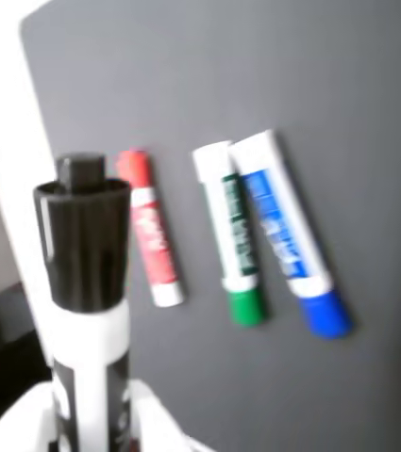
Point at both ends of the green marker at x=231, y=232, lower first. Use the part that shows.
x=251, y=325 and x=213, y=143
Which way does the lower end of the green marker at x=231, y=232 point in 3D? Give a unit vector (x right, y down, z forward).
[0.21, 0.94, 0.29]
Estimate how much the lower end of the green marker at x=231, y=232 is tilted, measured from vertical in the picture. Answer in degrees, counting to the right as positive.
12
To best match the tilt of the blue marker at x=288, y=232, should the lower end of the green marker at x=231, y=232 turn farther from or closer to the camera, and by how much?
turn it 5 deg closer to the camera
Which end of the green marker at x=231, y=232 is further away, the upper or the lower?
lower
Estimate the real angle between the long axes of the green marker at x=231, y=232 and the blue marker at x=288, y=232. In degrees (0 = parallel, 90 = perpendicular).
12 deg
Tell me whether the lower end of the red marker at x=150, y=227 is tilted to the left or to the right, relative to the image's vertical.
right
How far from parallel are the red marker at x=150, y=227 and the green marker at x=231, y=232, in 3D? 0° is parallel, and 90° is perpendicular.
2 deg
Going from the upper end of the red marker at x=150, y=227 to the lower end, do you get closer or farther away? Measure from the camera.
farther away
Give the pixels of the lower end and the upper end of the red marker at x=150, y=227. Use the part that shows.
x=168, y=306 and x=132, y=149
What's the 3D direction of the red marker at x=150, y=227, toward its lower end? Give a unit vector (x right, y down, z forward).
[0.17, 0.94, 0.30]
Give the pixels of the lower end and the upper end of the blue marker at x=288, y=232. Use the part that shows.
x=333, y=337 and x=246, y=138
